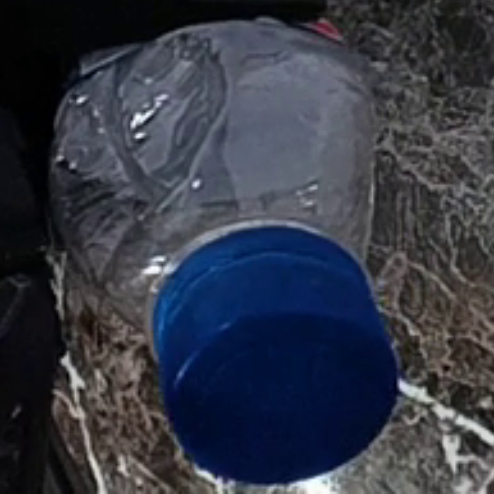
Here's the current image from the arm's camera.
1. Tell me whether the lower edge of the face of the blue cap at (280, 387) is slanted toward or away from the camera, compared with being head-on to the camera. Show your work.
Normal (right, down, forward): x=-0.02, y=0.41, z=-0.91
Result: away
